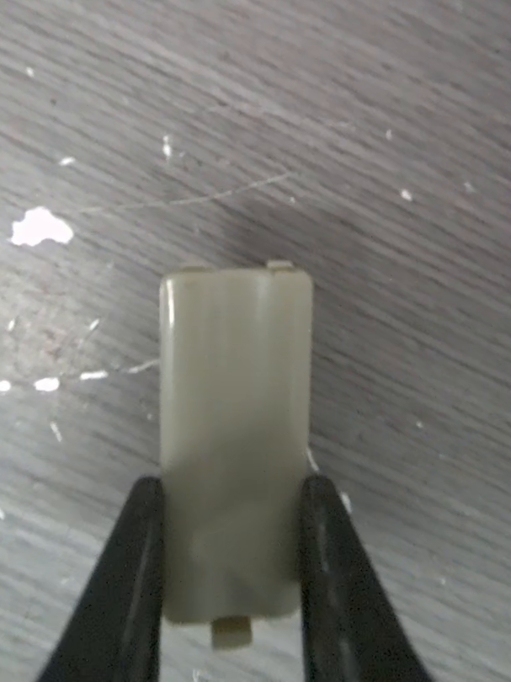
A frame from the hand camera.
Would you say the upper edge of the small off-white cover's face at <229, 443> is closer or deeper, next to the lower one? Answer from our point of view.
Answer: Closer.
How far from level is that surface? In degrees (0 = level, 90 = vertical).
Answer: 8°.
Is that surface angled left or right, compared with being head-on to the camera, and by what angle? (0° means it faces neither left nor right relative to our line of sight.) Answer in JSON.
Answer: {"direction": "right", "degrees": 2}
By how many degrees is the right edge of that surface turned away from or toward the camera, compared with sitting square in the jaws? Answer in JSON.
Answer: {"direction": "away", "degrees": 2}
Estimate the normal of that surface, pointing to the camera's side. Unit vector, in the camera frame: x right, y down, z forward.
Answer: x=0.08, y=0.25, z=-0.97
